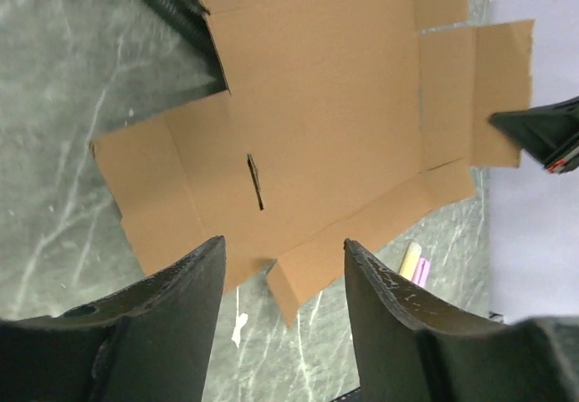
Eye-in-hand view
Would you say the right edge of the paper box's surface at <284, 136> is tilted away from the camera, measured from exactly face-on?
Yes
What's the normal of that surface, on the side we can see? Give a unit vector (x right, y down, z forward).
(0.59, 0.21, -0.78)
